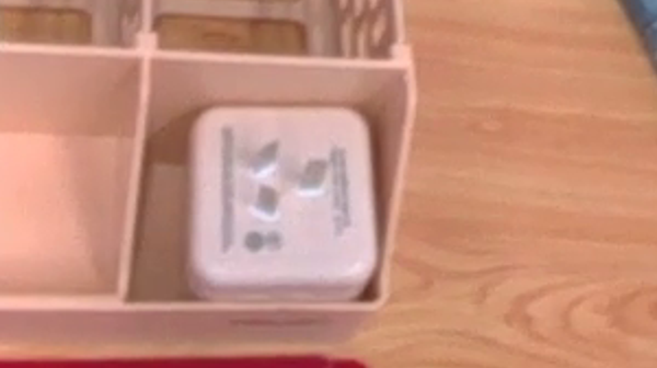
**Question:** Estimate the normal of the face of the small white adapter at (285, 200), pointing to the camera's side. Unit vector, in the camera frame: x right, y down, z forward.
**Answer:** (0.20, -0.27, -0.94)

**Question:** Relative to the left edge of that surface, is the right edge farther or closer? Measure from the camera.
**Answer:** Farther

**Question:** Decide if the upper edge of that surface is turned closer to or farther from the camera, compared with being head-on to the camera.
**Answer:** Farther

